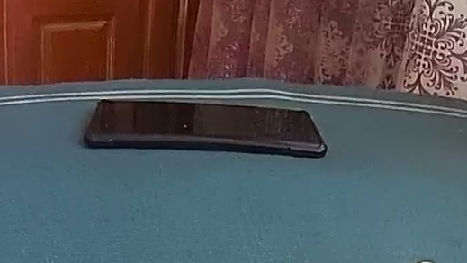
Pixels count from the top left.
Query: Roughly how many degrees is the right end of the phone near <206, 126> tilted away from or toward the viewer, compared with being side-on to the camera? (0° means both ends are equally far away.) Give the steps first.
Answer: Ends: right <327, 138>; left <85, 120>
Axis, left to right (right, down, forward): (0.99, 0.09, 0.07)
Result: Away by 1°.
